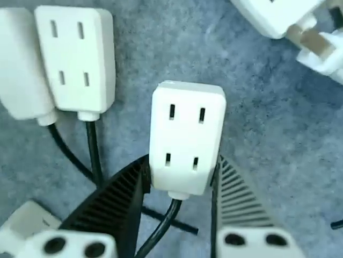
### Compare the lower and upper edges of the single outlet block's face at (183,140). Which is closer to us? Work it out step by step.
Normal (right, down, forward): [-0.10, 0.36, -0.93]
Result: the upper edge

